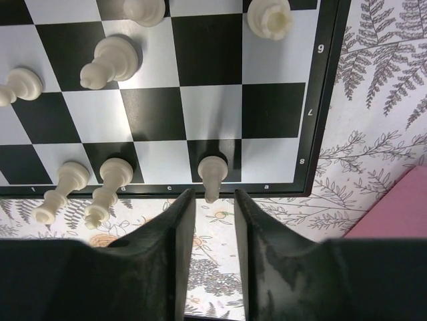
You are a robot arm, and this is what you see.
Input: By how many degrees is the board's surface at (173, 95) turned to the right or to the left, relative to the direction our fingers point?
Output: 2° to the left
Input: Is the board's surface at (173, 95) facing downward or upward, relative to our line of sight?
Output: downward
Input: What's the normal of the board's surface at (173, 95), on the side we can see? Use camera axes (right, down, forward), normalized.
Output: [-0.04, 0.58, -0.82]
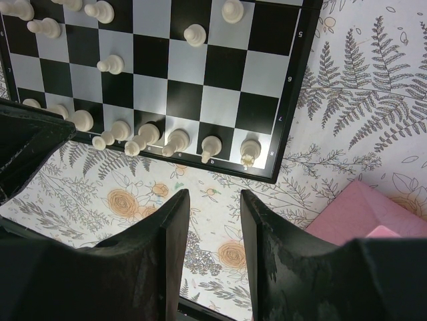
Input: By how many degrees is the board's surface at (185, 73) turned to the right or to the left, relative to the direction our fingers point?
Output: 13° to the left
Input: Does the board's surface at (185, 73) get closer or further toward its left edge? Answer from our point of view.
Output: further
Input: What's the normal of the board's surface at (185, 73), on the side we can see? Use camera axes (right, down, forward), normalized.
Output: [-0.22, 0.40, -0.89]
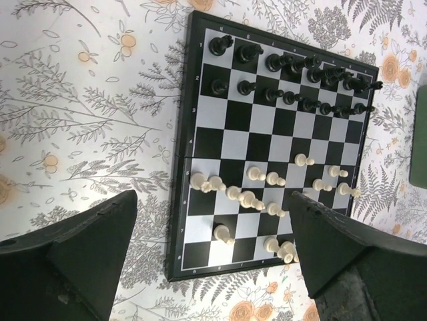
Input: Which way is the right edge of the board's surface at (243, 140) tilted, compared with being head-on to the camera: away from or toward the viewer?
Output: away from the viewer
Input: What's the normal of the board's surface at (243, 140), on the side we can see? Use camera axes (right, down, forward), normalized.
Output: [0.41, 0.17, -0.90]
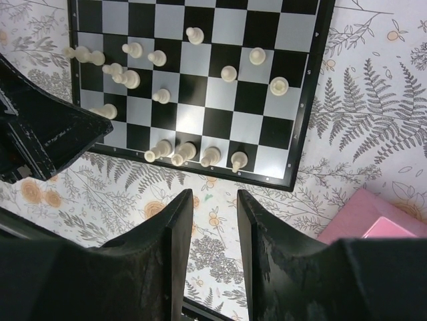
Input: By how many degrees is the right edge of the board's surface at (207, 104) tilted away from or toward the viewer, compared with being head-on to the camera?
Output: 16° toward the viewer
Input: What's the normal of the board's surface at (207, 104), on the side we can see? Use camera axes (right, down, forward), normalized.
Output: [-0.25, 0.27, -0.93]
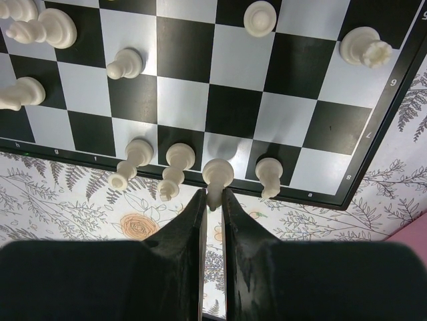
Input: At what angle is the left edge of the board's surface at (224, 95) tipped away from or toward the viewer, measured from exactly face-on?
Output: 6° away from the viewer
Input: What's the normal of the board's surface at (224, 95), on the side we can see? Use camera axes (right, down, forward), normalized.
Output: [-0.14, 0.53, -0.84]
